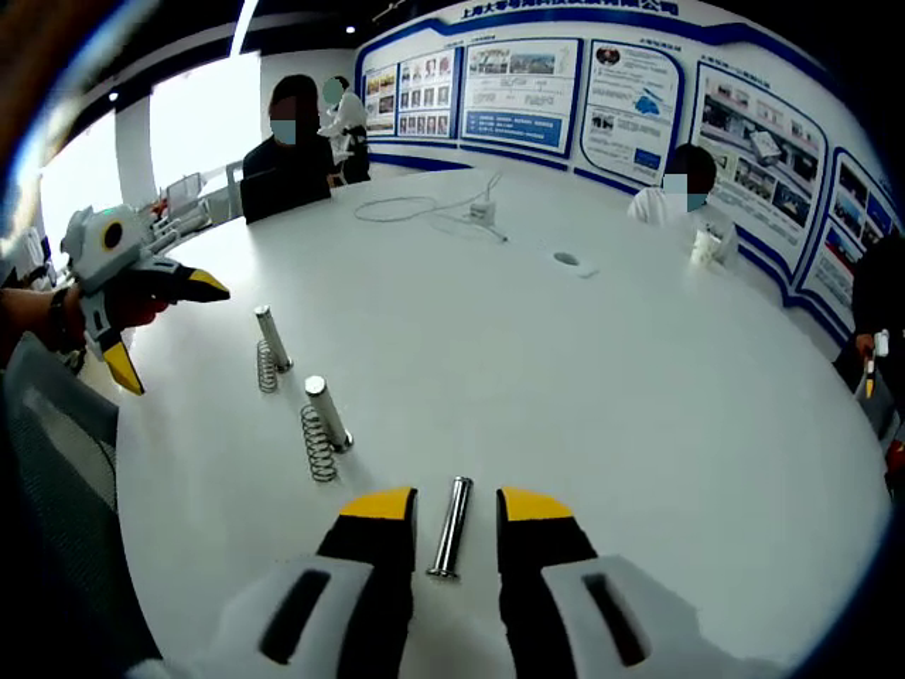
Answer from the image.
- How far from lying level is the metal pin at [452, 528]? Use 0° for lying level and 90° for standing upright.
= 6 degrees
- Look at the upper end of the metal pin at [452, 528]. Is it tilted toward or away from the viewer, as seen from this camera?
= Away from the viewer
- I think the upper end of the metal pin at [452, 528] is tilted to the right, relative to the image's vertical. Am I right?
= Yes
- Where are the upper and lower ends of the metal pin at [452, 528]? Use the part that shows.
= [463, 477] and [442, 577]
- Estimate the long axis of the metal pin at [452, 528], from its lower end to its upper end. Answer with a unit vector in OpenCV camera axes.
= (0.19, -0.55, 0.82)
